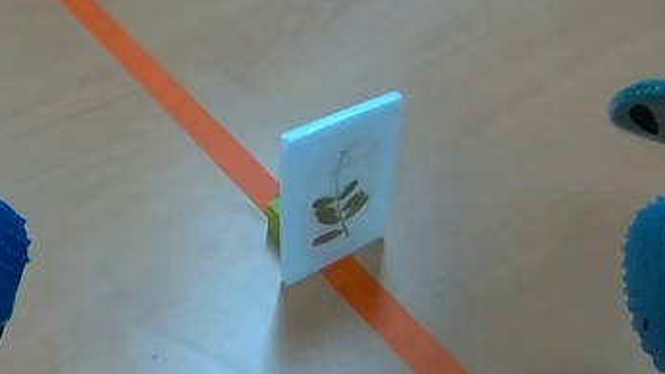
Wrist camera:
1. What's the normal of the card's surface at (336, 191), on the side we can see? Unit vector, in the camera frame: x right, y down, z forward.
x=0.56, y=0.58, z=-0.59
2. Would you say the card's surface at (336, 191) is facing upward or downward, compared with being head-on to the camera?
down
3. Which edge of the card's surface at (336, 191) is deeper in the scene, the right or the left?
right
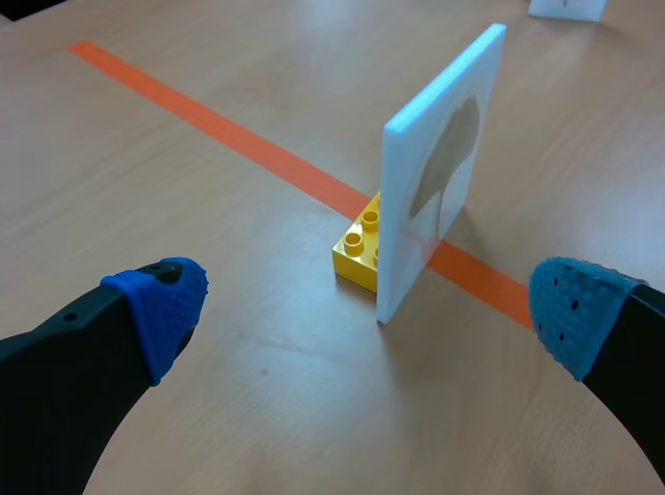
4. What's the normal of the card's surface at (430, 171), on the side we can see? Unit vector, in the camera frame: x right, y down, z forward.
x=0.81, y=0.40, z=-0.42
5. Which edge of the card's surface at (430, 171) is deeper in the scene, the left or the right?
right
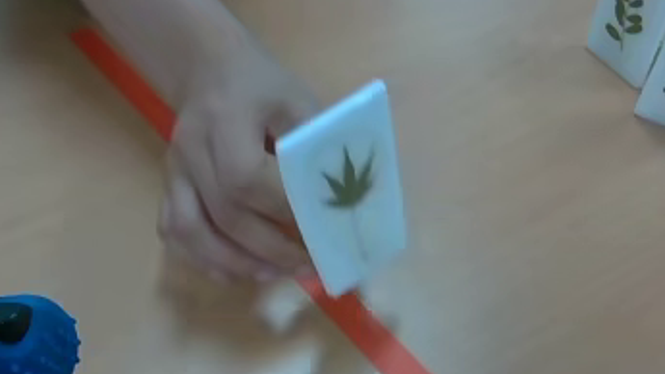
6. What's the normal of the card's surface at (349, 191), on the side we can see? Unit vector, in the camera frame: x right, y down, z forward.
x=0.64, y=0.43, z=-0.64
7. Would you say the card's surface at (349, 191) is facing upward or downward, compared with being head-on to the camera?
down
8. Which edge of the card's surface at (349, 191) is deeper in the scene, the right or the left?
right
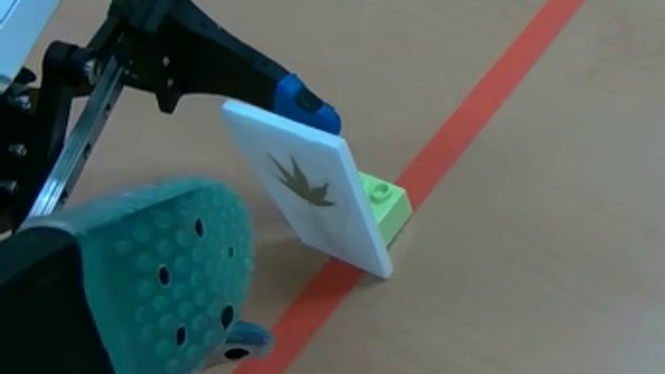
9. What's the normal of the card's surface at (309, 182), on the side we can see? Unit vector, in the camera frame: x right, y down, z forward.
x=-0.57, y=0.72, z=-0.40
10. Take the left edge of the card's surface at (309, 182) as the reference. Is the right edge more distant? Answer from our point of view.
nope
